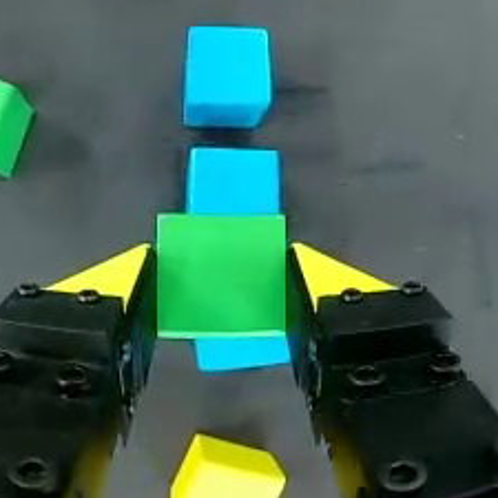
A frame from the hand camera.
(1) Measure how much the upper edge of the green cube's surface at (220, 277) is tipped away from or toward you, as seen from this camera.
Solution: 3 deg away from me
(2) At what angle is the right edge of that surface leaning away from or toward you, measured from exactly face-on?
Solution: 2 deg away from me
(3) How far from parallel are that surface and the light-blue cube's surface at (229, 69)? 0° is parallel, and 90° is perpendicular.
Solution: 6 deg
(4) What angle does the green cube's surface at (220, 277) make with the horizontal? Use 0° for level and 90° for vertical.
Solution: 6 deg
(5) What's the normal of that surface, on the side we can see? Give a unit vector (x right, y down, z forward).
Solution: [0.10, -0.11, -0.99]
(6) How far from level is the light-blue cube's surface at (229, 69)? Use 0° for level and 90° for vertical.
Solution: 1 deg
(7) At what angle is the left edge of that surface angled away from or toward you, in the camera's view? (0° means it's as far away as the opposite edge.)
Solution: 6 deg toward me
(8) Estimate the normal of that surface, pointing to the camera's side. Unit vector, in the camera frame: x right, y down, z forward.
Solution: [0.14, -0.02, -0.99]
